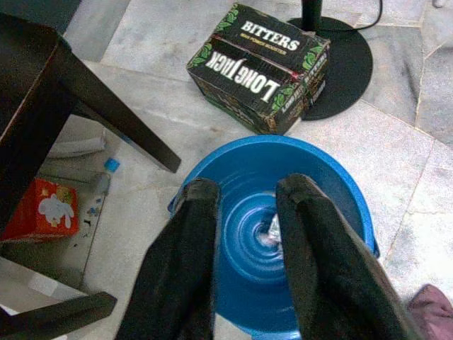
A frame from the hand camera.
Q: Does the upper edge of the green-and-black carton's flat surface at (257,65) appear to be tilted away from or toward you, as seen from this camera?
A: away
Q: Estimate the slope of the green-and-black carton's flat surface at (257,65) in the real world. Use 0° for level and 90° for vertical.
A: 8°
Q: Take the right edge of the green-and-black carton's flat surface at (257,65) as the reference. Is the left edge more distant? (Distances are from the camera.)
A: yes
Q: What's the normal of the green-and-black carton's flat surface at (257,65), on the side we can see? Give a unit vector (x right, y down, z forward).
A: (-0.28, -0.21, -0.94)
